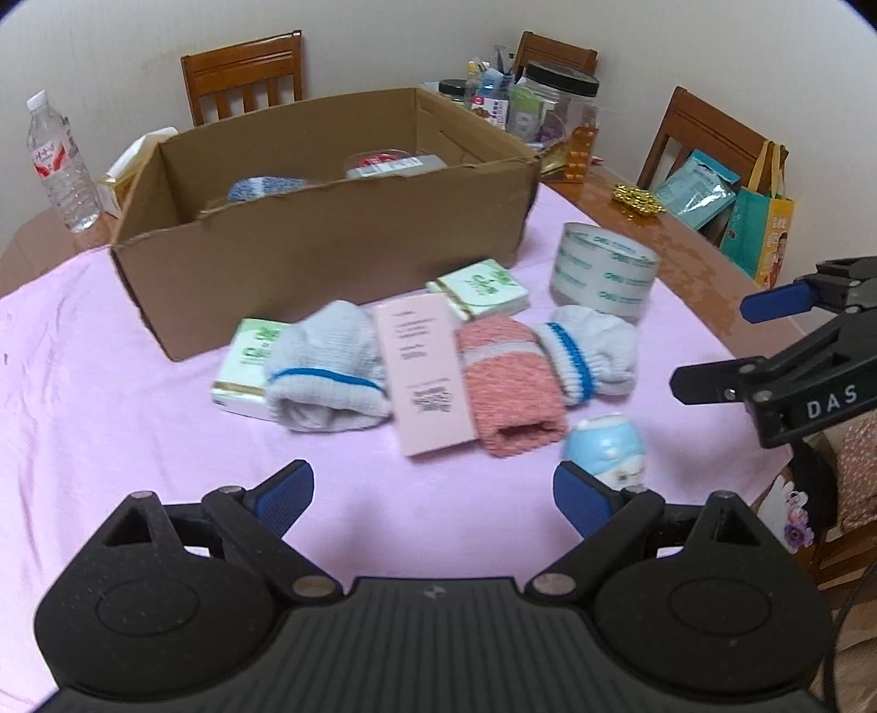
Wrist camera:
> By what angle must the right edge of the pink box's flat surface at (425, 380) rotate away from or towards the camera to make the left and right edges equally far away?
turn it towards the camera by 6 degrees
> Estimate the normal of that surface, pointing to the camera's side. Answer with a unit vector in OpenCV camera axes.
x=0.14, y=-0.04, z=-0.99
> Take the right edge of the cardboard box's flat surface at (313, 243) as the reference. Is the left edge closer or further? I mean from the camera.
closer
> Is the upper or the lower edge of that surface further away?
lower
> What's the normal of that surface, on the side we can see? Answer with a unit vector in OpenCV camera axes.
x=0.41, y=0.75, z=-0.52
